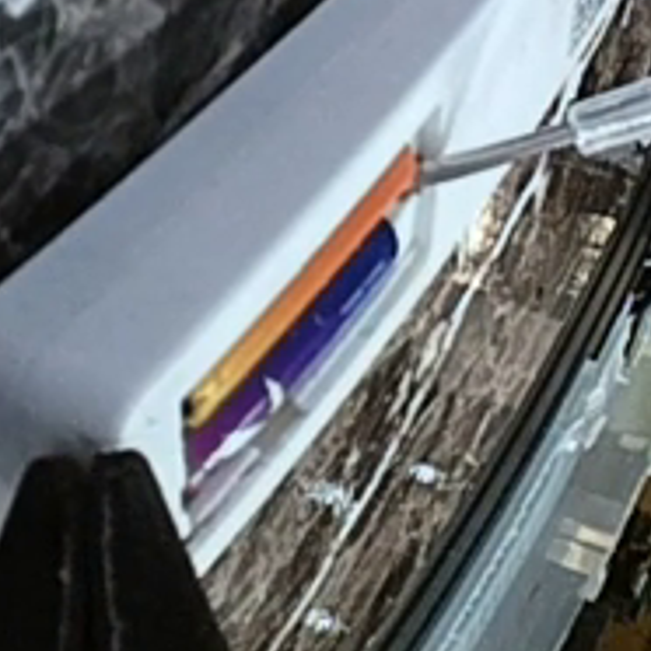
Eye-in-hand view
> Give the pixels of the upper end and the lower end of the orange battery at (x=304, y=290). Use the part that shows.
(x=418, y=154) and (x=184, y=422)
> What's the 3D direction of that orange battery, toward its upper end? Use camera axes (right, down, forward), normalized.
(0.52, -0.63, 0.58)
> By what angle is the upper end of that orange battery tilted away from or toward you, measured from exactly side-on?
37° away from me
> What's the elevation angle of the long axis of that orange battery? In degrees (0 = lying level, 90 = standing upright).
2°
